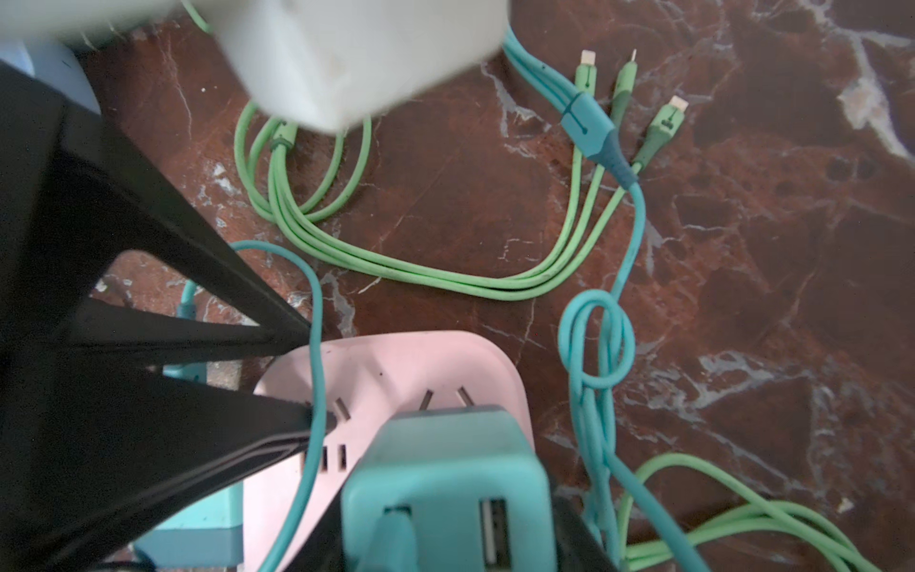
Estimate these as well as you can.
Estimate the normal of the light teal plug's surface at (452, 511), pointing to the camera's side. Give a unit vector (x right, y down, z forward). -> [0.01, -0.19, -0.98]
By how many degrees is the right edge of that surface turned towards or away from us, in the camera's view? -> towards by 1°
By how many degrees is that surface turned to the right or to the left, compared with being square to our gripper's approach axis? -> left by 3°
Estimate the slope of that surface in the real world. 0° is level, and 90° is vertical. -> 2°
